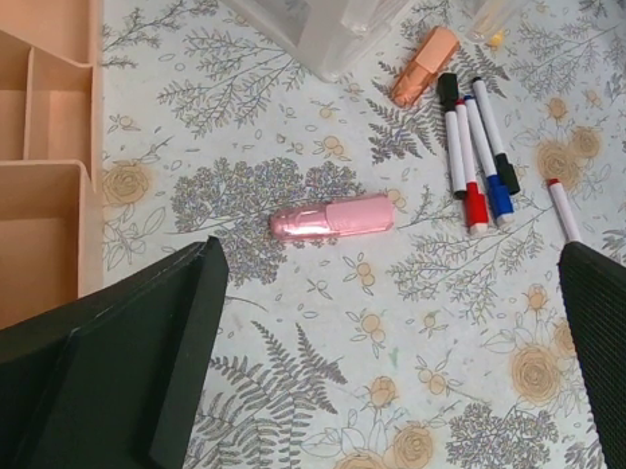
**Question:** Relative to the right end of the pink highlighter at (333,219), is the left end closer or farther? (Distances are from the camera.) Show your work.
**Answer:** Ends: left (271,227); right (394,212)
Axis, right to left (right, down, forward): (-0.97, 0.12, -0.19)
Result: Closer

